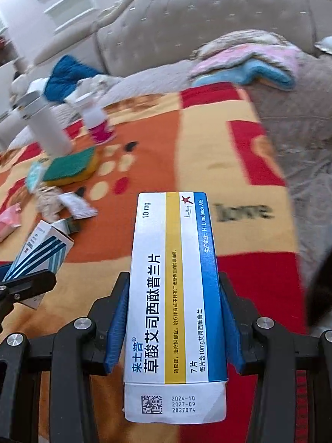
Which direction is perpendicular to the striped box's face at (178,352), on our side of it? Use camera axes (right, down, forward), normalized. x=-0.06, y=-0.62, z=-0.78
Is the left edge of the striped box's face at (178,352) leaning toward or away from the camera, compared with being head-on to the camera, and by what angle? 0 deg.
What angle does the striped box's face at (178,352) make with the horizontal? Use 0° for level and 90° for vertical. 15 deg.
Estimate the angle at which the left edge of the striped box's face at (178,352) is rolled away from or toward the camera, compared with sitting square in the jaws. 3 deg away.
